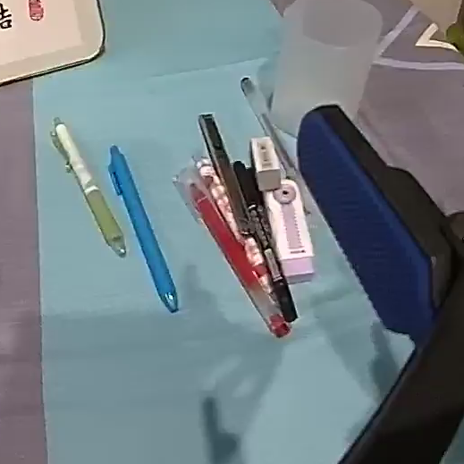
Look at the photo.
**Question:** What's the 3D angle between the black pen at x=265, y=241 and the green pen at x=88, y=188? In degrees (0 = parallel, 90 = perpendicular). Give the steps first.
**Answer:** Ends: upper x=239, y=160; lower x=290, y=322
Axis, lower to upper (right, down, forward): x=-0.23, y=-0.79, z=0.57
Other ends: upper x=53, y=120; lower x=125, y=255
Other axis, lower to upper: x=-0.54, y=-0.75, z=0.39
Result: 21°

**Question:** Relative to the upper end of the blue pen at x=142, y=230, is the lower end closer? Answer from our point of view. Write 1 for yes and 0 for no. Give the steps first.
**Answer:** Ends: lower x=176, y=311; upper x=110, y=147
Axis, upper to lower (right, down, forward): x=0.42, y=0.78, z=-0.46
Result: 1

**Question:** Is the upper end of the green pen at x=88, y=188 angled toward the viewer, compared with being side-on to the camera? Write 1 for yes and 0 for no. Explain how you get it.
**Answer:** Ends: upper x=53, y=120; lower x=125, y=255
Axis, lower to upper (right, down, forward): x=-0.54, y=-0.75, z=0.39
Result: 0

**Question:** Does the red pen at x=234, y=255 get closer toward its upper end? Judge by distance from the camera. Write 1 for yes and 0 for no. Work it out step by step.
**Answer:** Ends: upper x=184, y=173; lower x=284, y=336
Axis, lower to upper (right, down, forward): x=-0.47, y=-0.75, z=0.45
Result: 0

